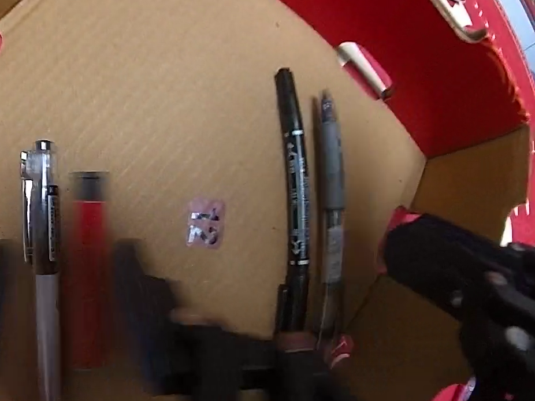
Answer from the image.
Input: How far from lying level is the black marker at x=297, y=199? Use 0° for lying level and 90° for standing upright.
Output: 0°.
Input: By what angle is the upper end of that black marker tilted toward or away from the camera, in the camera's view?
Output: Away from the camera by 4°.
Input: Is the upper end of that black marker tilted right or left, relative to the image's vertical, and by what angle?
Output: Left by 1°.
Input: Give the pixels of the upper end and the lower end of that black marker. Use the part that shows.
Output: x=283, y=68 and x=290, y=331
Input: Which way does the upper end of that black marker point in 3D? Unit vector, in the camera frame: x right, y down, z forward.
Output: [-0.03, -1.00, 0.06]
